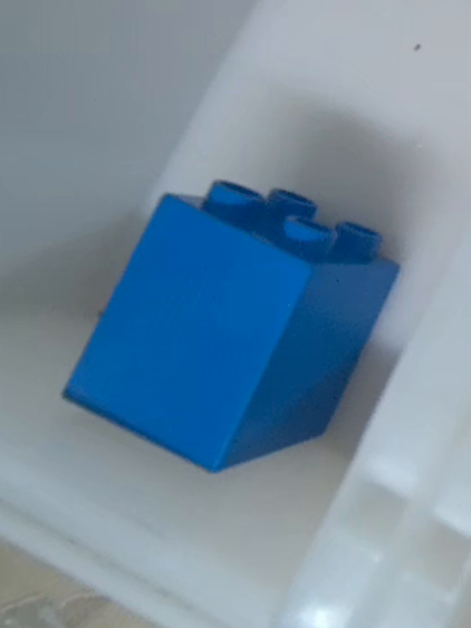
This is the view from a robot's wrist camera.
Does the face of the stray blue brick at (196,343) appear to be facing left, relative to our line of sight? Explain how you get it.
Normal (right, down, forward): x=-0.59, y=0.03, z=-0.81
Result: yes
